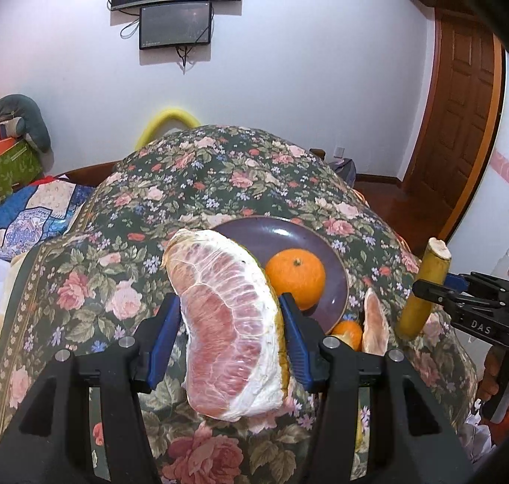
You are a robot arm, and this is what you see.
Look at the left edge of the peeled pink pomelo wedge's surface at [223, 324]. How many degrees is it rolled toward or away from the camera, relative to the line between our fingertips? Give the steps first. Normal (right, down, forward): x=-0.28, y=-0.52, z=-0.81
Line between the fingertips: x=0.99, y=0.01, z=0.12
Result: away by 22 degrees
